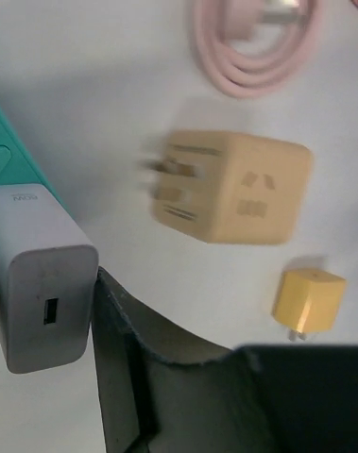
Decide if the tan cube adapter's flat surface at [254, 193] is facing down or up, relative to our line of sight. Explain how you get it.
Normal (right, down, forward): (0.57, 0.25, -0.78)
Result: Down
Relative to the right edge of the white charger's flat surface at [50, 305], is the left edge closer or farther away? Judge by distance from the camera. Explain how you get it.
Normal (right, down, forward): (0.54, 0.41, -0.74)
Result: Closer
